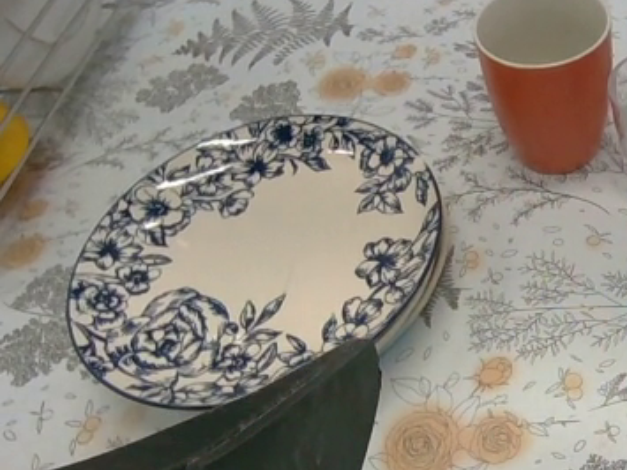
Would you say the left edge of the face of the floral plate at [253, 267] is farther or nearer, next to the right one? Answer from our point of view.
farther

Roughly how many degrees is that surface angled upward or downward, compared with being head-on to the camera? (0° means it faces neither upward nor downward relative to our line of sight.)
upward by 41 deg

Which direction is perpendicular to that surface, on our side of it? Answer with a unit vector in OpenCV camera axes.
(-0.32, -0.64, -0.70)

